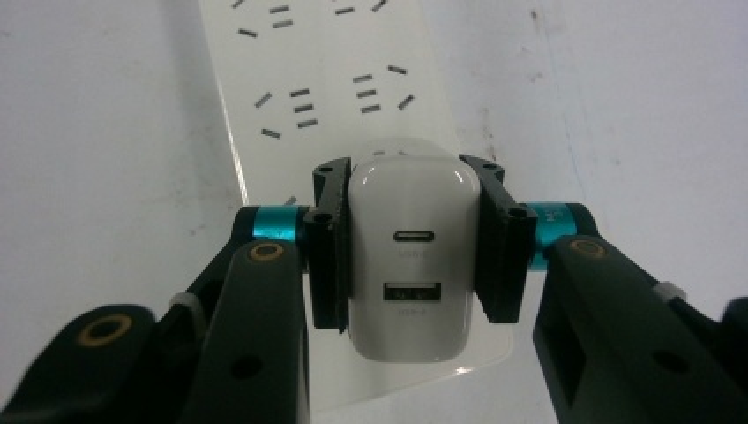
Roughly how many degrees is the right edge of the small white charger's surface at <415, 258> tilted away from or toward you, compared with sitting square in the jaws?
0°
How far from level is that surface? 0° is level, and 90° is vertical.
20°
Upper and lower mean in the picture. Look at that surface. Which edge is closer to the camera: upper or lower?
The upper edge
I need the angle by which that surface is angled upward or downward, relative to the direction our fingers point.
5° upward
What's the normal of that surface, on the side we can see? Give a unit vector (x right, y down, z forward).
[0.00, 0.23, -0.97]
